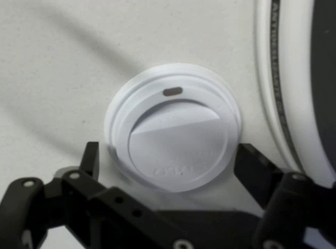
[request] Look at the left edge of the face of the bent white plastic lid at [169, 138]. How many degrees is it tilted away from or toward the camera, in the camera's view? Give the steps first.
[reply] Normal (right, down, forward): x=0.18, y=0.41, z=-0.89
Result: 12° toward the camera
